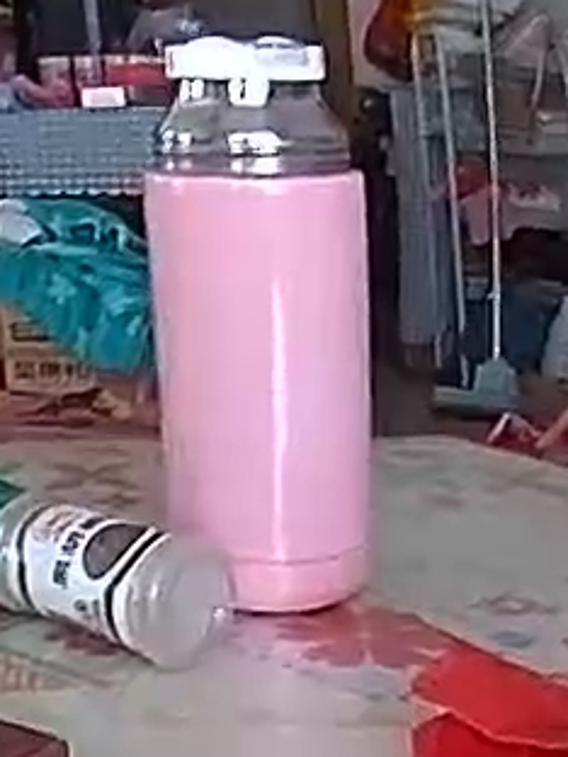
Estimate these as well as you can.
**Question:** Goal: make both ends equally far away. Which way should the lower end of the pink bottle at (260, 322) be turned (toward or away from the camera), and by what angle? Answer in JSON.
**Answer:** {"turn": "toward", "degrees": 7}

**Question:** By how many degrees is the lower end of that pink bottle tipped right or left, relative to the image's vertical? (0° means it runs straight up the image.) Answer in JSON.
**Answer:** {"direction": "right", "degrees": 5}

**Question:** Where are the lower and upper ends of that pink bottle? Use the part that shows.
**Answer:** (281, 614) and (225, 34)

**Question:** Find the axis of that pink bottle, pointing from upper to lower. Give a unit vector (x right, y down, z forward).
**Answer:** [0.05, 0.99, 0.16]

